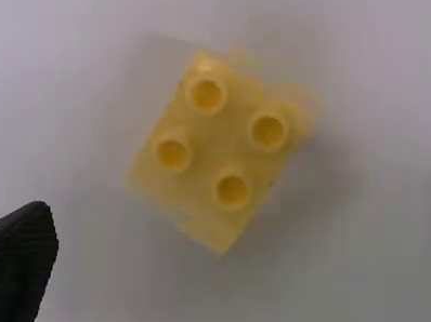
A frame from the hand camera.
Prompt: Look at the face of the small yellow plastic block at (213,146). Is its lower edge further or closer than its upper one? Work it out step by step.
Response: Normal (right, down, forward): x=-0.17, y=0.30, z=-0.94
Result: Further

